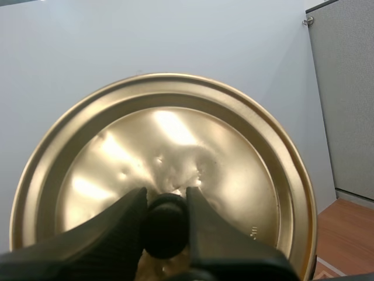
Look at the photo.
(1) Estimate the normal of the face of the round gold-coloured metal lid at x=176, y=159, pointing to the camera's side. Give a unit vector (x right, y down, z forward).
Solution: x=0.01, y=-0.09, z=-1.00
